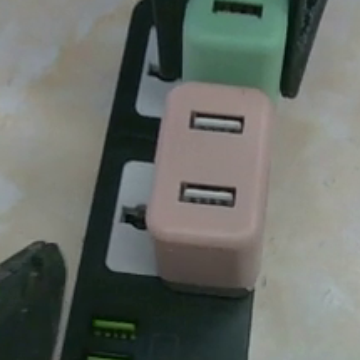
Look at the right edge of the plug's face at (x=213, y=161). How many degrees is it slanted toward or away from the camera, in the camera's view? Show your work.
Normal (right, down, forward): (-0.06, -0.41, -0.91)
Result: 1 degree toward.
